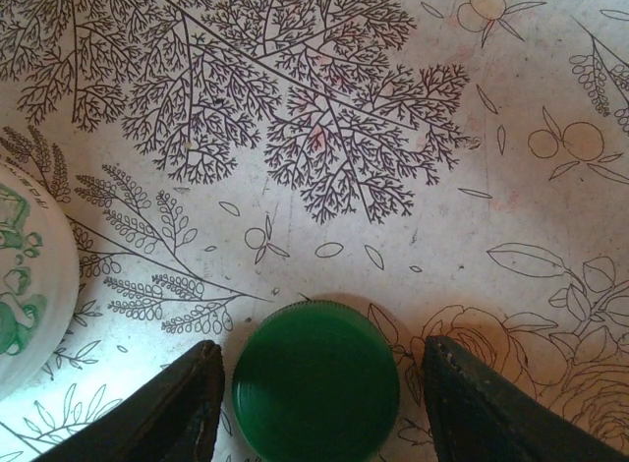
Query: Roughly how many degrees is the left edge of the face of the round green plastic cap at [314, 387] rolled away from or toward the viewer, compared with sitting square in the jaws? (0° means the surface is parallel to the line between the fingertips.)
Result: 0 degrees
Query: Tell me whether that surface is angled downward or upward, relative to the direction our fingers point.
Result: Up
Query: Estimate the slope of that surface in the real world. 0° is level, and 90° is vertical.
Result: 3 degrees
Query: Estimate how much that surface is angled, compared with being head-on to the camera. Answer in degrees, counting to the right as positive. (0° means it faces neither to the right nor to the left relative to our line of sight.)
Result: -1
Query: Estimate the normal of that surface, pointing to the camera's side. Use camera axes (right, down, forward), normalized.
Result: [-0.02, -0.06, -1.00]
